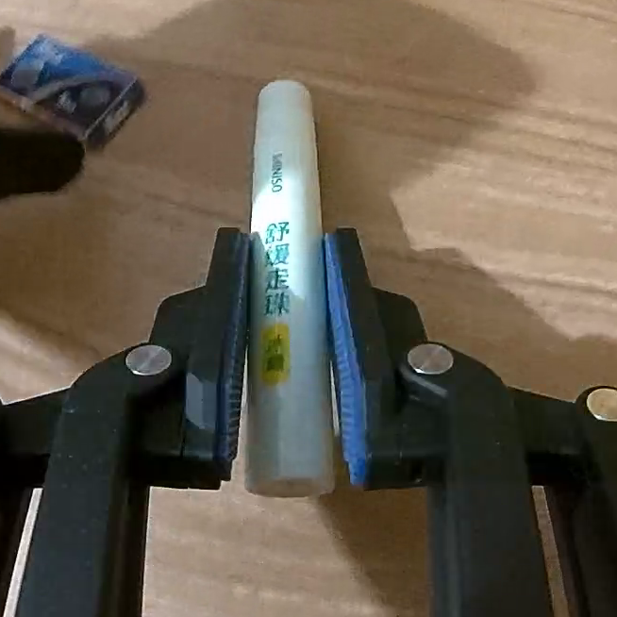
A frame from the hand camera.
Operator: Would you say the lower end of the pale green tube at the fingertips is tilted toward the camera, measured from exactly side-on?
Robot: Yes
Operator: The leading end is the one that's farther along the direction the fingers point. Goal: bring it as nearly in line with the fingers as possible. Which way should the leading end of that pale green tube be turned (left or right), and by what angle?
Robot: 0°
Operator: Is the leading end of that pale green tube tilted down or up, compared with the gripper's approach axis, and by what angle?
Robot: 28° up
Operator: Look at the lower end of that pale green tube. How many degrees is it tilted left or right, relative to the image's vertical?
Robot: 0°
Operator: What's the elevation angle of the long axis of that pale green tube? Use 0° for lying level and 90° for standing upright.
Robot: 8°
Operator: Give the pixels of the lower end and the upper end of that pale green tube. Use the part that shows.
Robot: <288, 498> and <285, 80>
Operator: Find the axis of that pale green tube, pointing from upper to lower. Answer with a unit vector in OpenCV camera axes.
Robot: x=0.03, y=0.89, z=-0.46
